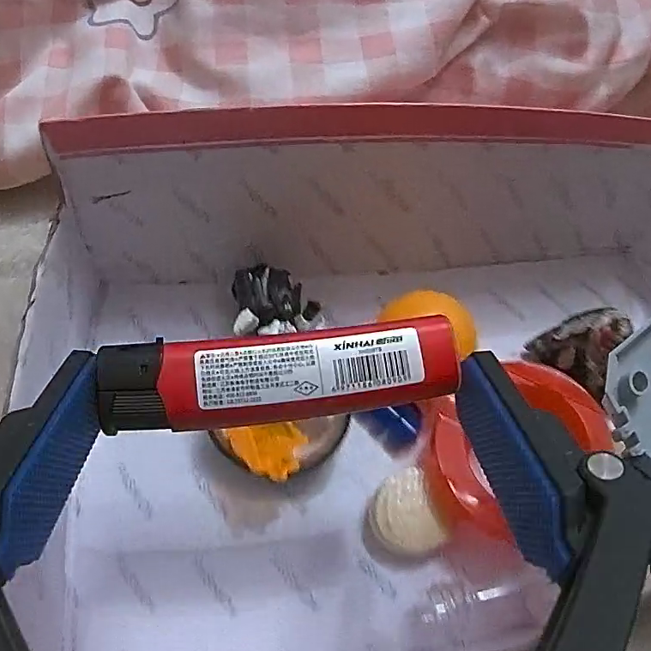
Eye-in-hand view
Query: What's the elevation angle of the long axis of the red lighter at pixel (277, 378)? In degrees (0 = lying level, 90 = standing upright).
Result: 0°
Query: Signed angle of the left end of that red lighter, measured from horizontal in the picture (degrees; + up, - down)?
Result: -7
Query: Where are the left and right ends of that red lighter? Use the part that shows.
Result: (96, 394) and (457, 348)
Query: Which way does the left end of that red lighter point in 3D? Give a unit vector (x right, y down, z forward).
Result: (-0.97, 0.13, -0.20)
